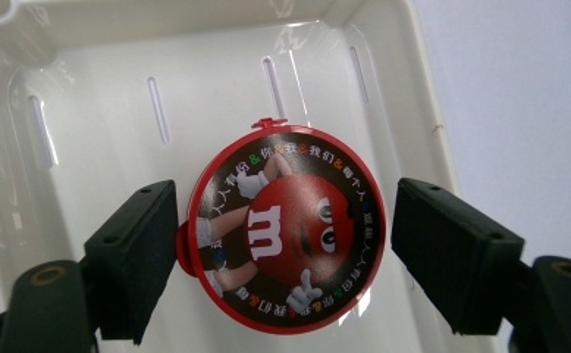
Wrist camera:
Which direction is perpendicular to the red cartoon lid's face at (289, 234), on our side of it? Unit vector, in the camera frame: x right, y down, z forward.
x=0.19, y=-0.03, z=-0.98
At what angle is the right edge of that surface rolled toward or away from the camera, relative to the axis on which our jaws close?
6° away from the camera
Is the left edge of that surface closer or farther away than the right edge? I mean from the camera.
Closer
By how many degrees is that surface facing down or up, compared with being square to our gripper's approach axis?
20° up
